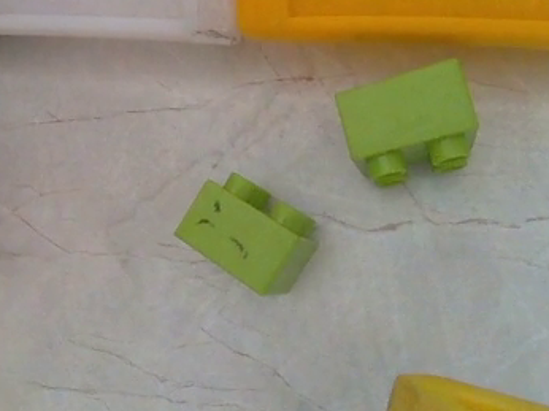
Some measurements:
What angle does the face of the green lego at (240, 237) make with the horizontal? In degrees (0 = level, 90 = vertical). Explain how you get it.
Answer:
Normal (right, down, forward): x=-0.23, y=-0.09, z=-0.97
Up: x=-0.23, y=-0.10, z=-0.97
Result: 1 degree
